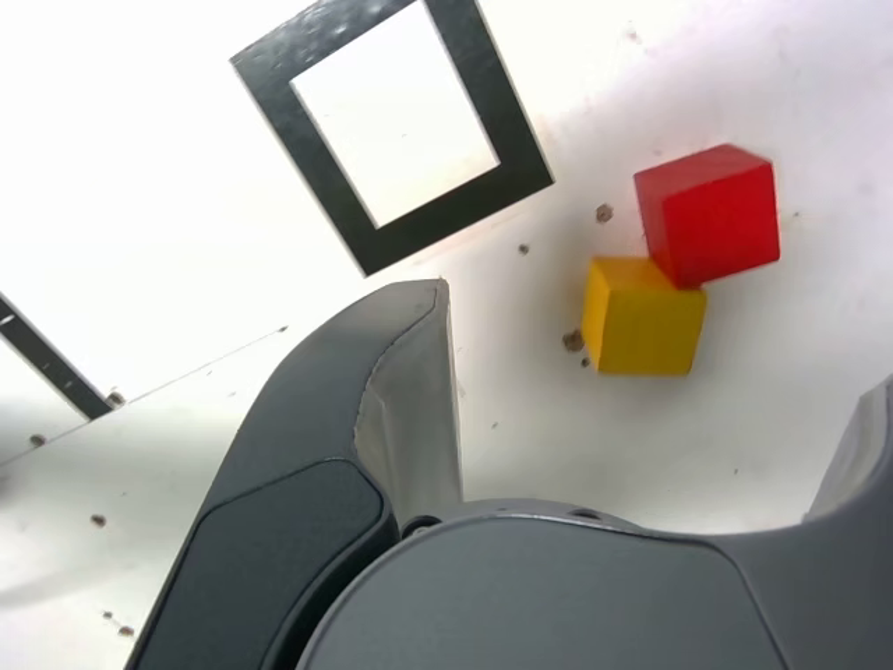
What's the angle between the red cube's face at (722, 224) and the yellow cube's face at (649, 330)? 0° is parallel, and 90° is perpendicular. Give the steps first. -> Normal (right, down, forward): x=-0.04, y=0.46, z=-0.89
Other normal: x=-0.02, y=0.45, z=-0.89
Result: 1 degree
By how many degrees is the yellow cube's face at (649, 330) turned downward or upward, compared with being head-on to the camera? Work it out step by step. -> Normal (right, down, forward): x=-0.02, y=0.45, z=-0.89
Result: down by 28 degrees
